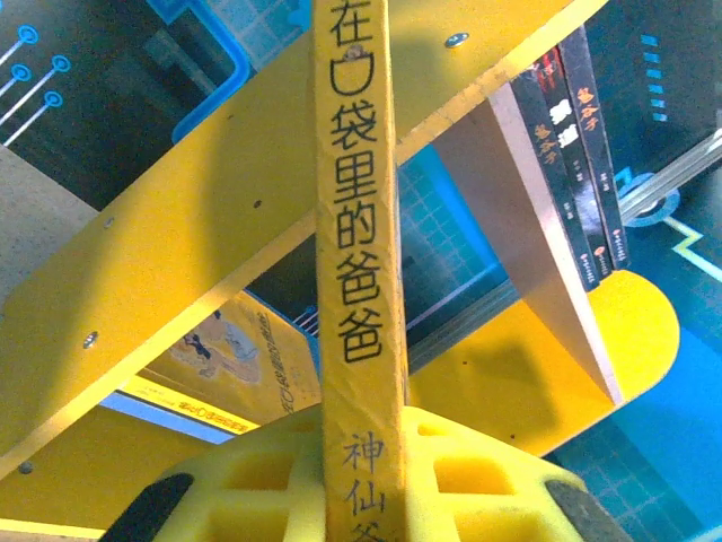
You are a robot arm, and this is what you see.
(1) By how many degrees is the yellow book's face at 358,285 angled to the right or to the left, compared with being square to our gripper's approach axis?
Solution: 1 degree left.
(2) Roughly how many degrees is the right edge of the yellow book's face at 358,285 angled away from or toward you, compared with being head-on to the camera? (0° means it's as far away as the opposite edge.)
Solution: 3 degrees toward.
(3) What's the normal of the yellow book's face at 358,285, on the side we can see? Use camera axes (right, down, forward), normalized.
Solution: [-0.04, -0.02, -1.00]
